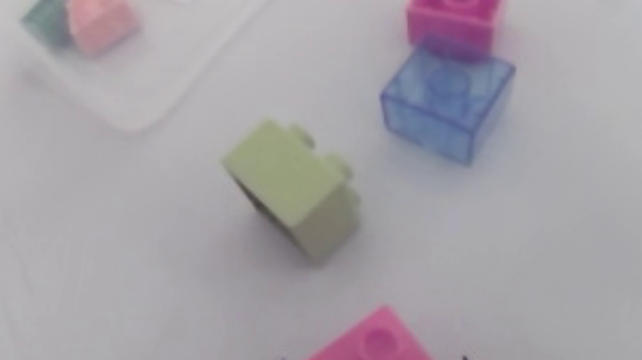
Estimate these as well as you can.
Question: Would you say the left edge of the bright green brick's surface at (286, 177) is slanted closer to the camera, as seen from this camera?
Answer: No

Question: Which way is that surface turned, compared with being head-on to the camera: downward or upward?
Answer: Up

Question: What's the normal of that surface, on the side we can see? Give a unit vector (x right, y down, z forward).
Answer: (-0.19, -0.49, -0.85)

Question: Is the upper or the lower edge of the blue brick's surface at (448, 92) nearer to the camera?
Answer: The lower edge

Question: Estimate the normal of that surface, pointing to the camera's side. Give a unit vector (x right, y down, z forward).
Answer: (-0.18, -0.47, -0.86)

